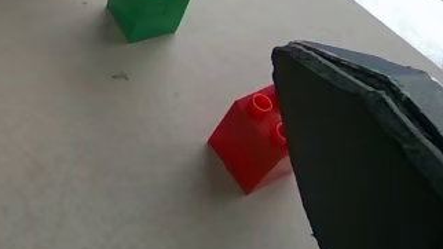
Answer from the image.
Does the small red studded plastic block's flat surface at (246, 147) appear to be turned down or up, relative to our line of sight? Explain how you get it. Normal (right, down, forward): [-0.69, 0.31, -0.66]
Result: Down.
